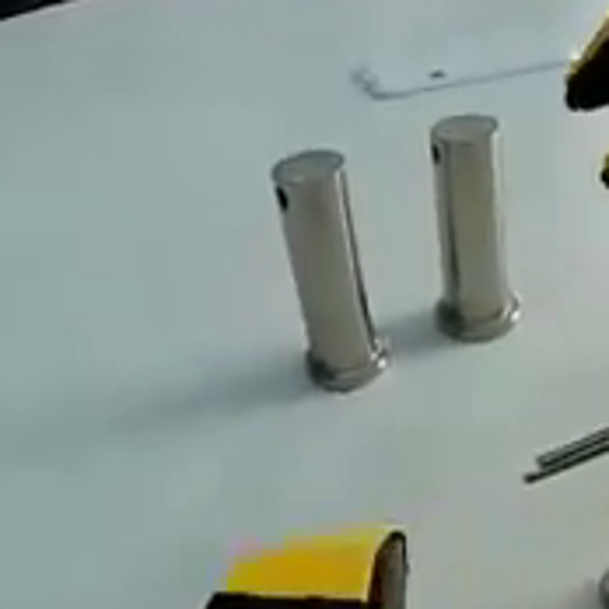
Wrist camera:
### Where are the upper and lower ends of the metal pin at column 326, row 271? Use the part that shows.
column 305, row 151 and column 352, row 390

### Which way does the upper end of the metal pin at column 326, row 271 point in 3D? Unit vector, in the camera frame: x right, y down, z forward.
[-0.18, -0.82, -0.55]

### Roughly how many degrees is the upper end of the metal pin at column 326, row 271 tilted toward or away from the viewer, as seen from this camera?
Toward the viewer by 32°.

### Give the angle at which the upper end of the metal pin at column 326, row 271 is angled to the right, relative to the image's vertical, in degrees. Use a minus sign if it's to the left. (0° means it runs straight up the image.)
-11

